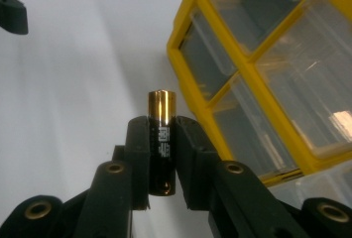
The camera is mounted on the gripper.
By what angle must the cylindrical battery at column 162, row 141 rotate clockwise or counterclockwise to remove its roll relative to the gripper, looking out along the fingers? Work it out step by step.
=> Ends: upper column 161, row 90; lower column 163, row 195
Axis, lower to upper (right, down, forward): [-0.02, -0.99, 0.15]
Fingers: [-0.15, -0.31, 0.94]
Result: 0 deg.
